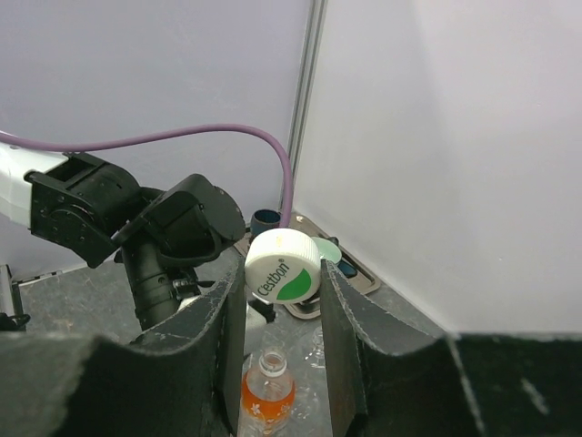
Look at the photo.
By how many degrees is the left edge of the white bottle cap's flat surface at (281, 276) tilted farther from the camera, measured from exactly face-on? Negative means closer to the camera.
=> 2
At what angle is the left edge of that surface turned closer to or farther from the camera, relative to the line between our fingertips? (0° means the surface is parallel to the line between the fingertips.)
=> 1° farther from the camera
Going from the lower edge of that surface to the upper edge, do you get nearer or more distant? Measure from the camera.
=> Nearer
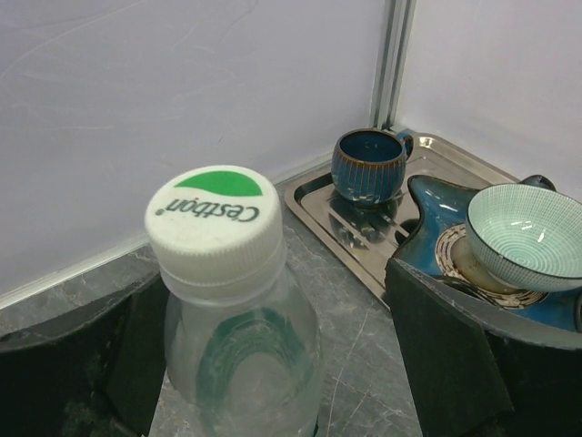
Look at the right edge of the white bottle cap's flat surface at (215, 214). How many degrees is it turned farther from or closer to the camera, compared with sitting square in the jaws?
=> 1° closer to the camera
